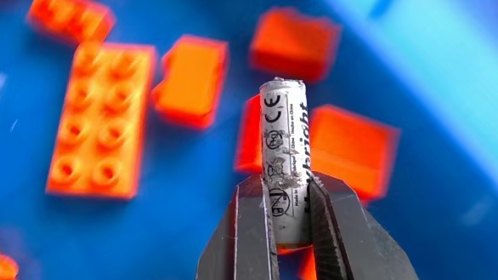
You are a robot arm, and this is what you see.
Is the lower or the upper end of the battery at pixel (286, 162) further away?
the upper end
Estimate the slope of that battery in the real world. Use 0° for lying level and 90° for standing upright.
4°
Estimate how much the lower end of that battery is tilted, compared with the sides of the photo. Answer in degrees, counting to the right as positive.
2
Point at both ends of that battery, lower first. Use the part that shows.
(289, 247) and (284, 77)
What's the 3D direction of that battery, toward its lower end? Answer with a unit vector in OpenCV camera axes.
[-0.01, 0.94, -0.35]
